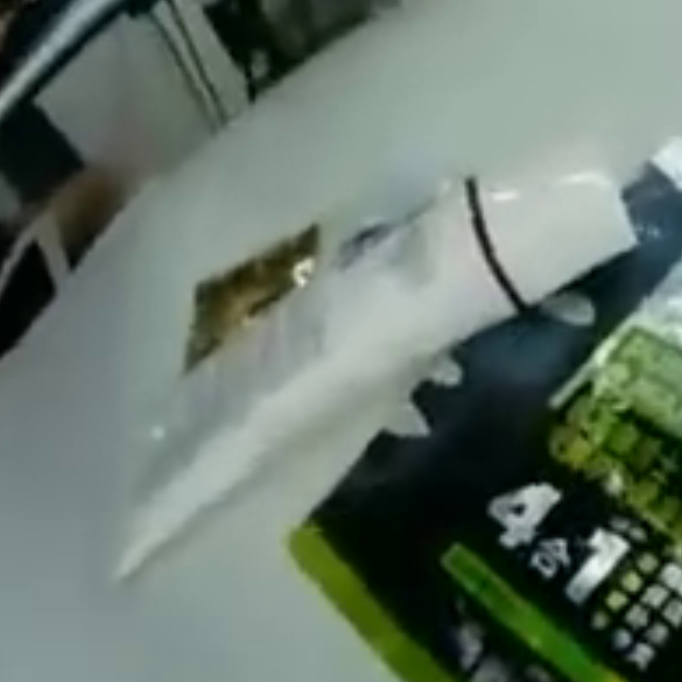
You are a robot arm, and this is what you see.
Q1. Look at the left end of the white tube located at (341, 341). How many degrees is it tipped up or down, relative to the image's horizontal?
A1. down by 35 degrees

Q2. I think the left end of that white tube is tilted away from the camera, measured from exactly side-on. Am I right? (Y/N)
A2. Y

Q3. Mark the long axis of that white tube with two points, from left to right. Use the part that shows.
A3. (100, 546) and (617, 183)

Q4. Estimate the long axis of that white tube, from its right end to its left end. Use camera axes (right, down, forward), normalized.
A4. (-0.80, 0.51, 0.31)

